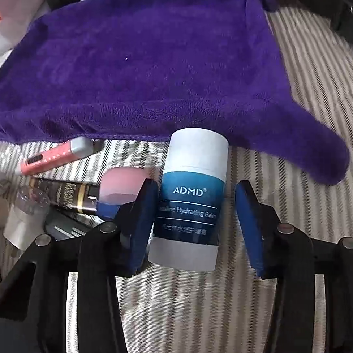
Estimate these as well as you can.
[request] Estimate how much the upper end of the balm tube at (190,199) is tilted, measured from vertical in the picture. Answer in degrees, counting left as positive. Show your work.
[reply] Ends: upper (199,128); lower (181,270)
Result: -7
